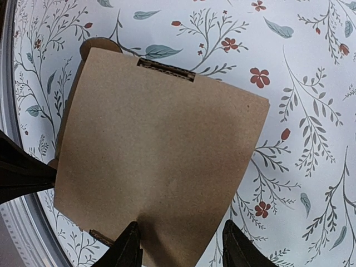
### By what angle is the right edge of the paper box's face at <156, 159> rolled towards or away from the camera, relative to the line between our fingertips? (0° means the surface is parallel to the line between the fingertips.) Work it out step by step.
Normal (right, down, forward): (-0.24, 0.03, -0.97)
Line between the fingertips: (1.00, -0.02, -0.01)
Result: Towards the camera by 13°

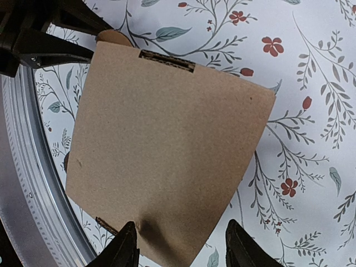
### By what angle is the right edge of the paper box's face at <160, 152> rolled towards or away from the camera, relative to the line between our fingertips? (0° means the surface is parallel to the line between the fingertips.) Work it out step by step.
Normal (right, down, forward): (-0.36, 0.08, -0.93)
Line between the fingertips: (1.00, -0.02, -0.01)
Result: Towards the camera by 21°

